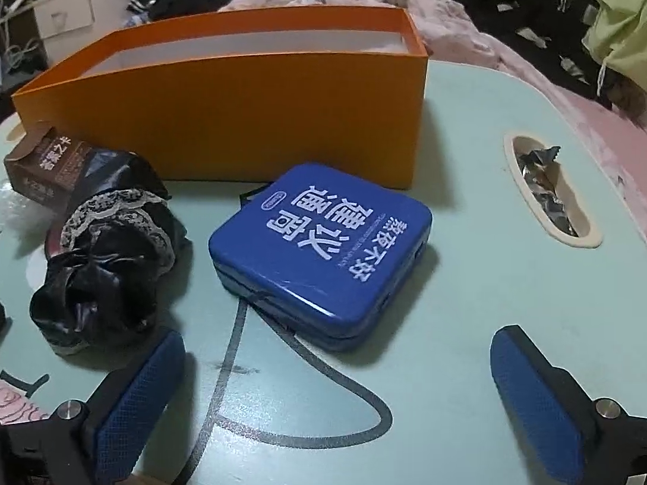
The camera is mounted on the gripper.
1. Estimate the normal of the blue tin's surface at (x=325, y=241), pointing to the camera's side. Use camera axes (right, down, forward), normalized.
(-0.02, -0.66, -0.75)
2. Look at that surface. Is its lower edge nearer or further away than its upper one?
Nearer
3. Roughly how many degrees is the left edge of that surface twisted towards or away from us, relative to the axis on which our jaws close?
0°
